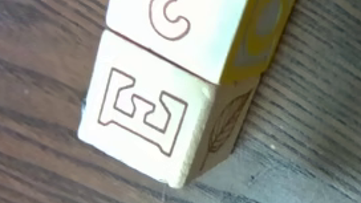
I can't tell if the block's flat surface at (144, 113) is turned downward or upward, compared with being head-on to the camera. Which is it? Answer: Downward.
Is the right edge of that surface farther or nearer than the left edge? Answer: Nearer.
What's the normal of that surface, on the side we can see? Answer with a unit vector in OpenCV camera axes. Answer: [-0.51, 0.18, -0.84]
